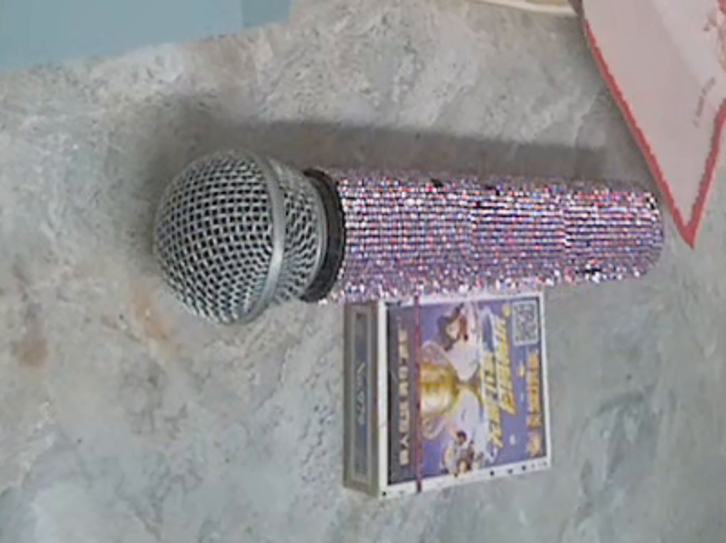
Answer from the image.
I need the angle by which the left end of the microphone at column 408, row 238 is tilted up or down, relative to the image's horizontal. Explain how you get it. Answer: Ends: left column 154, row 238; right column 663, row 239
Result: 0 degrees
